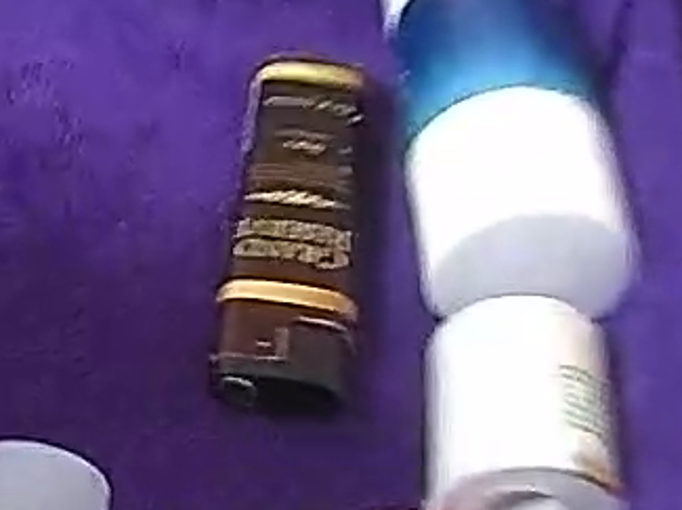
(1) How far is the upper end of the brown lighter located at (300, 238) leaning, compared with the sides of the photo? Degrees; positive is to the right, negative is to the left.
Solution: 8
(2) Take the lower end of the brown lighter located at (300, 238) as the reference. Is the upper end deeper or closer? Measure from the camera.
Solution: Deeper.
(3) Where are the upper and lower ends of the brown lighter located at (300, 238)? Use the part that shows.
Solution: (322, 62) and (276, 414)
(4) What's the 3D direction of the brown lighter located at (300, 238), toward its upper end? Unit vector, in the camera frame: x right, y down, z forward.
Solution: [0.09, -0.76, 0.65]
